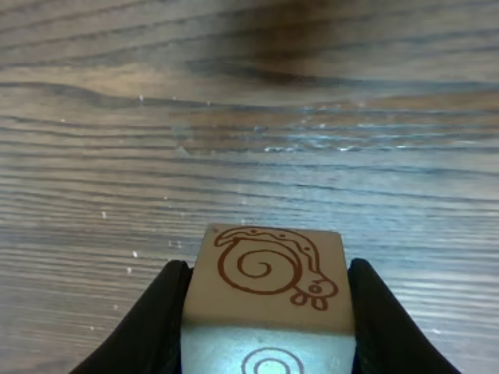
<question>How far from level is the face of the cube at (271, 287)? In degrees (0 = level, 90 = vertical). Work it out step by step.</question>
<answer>Normal (right, down, forward): x=0.02, y=-0.86, z=-0.50
Up: x=-0.19, y=0.55, z=-0.81
Result: 86 degrees</answer>
